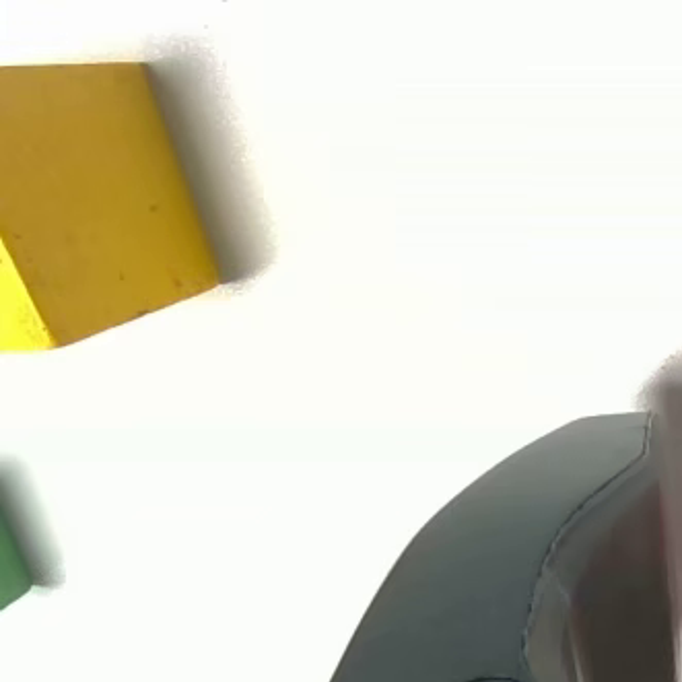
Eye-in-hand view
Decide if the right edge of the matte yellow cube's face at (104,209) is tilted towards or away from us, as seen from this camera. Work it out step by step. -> Normal (right, down, forward): (0.81, -0.06, -0.58)
Result: Away.
